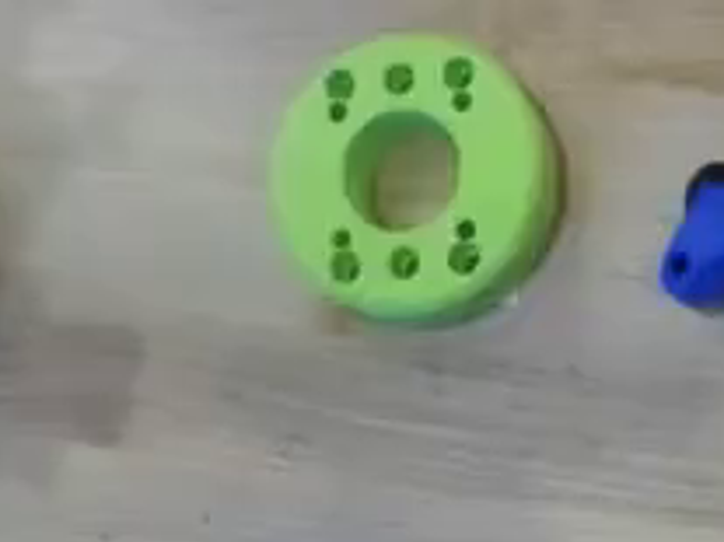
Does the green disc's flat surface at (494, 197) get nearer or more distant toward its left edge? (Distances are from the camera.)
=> More distant.
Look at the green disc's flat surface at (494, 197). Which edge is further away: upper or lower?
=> The upper edge.
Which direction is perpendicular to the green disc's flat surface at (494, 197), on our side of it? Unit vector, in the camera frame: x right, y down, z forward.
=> [-0.42, -0.26, -0.87]
